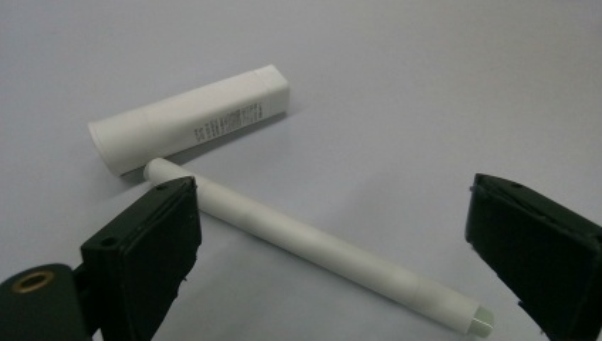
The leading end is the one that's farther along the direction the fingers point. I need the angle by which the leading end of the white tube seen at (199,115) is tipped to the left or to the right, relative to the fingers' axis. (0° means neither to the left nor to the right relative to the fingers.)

to the right by 58°

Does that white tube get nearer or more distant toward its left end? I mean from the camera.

nearer

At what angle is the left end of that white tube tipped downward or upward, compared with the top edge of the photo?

downward by 19°

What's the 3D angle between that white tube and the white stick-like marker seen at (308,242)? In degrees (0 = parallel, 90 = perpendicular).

60°

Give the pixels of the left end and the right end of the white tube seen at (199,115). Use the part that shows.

(99,151) and (288,84)

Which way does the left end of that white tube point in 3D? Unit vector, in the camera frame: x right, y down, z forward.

[-0.82, 0.41, -0.41]

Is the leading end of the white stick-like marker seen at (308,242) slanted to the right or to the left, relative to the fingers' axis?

to the left

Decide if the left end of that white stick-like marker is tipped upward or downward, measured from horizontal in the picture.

upward

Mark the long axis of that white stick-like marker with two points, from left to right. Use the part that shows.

(148,163) and (491,330)

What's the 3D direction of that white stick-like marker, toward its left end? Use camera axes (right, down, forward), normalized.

[-0.90, -0.40, 0.17]

